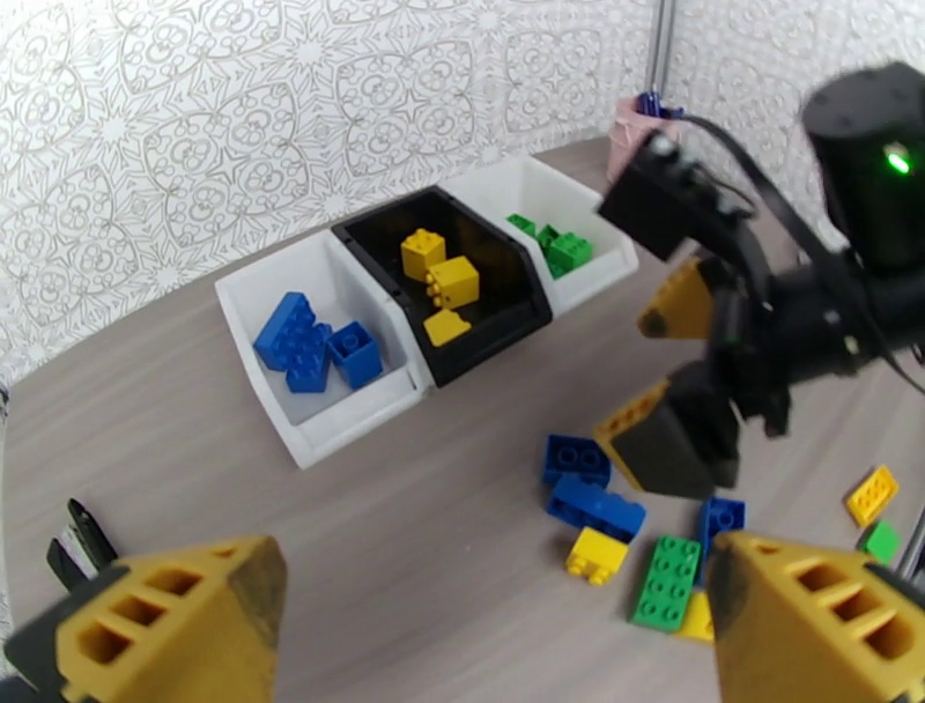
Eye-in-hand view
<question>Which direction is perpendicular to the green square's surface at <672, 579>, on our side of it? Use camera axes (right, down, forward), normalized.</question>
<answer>x=-0.06, y=-0.67, z=-0.74</answer>
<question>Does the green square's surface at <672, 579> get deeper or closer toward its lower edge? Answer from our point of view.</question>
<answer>Closer</answer>
